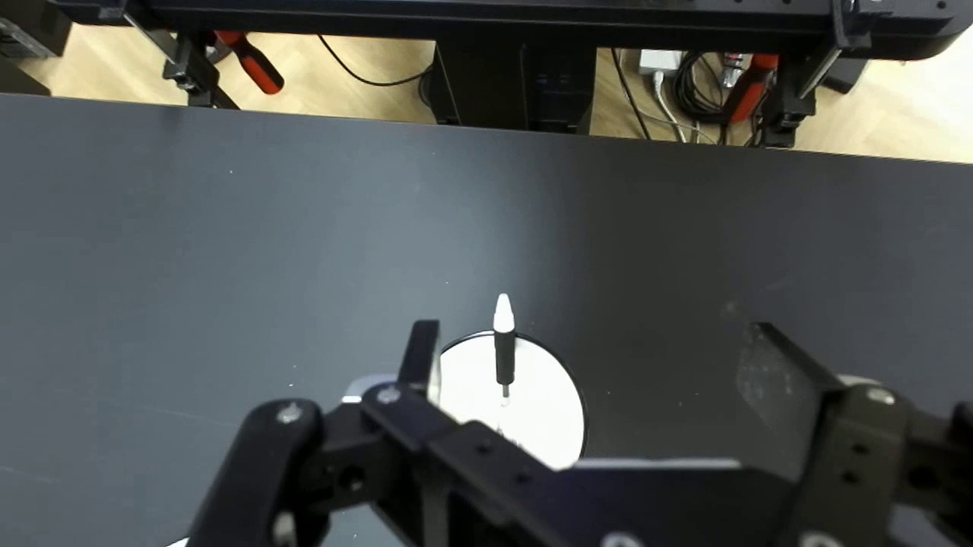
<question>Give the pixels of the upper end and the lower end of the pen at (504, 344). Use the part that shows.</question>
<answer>(504, 293) and (505, 396)</answer>
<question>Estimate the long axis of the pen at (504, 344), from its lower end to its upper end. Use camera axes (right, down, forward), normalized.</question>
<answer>[-0.02, -0.96, -0.28]</answer>
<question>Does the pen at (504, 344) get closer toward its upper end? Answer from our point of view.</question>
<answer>Yes</answer>
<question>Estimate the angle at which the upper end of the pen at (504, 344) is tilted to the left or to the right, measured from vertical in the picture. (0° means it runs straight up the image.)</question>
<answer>1 degree left</answer>
